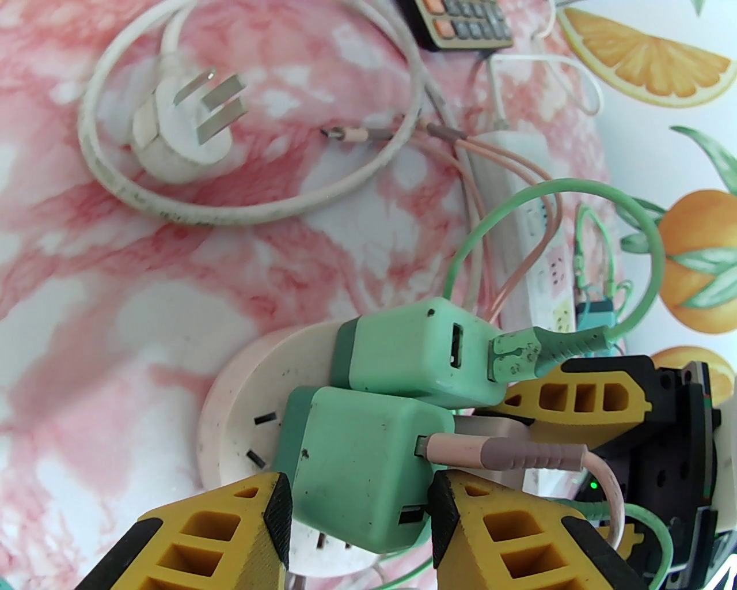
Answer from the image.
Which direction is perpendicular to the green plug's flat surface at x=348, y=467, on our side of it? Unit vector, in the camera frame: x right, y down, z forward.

(-0.61, -0.37, -0.70)

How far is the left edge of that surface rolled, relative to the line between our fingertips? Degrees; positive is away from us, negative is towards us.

41

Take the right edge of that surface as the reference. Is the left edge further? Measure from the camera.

yes

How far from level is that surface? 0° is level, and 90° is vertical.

82 degrees

